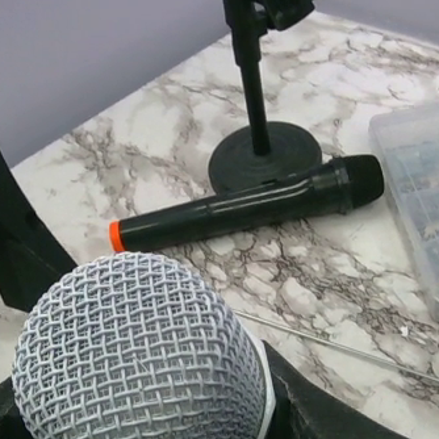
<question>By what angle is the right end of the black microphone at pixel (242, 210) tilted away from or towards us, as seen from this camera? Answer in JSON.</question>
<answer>{"direction": "towards", "degrees": 4}</answer>
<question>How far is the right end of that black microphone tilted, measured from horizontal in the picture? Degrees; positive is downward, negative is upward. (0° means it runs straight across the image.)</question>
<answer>-14</answer>
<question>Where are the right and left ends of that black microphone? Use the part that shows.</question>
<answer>(382, 175) and (112, 243)</answer>
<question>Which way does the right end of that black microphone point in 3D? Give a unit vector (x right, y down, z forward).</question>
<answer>(0.96, -0.24, -0.12)</answer>
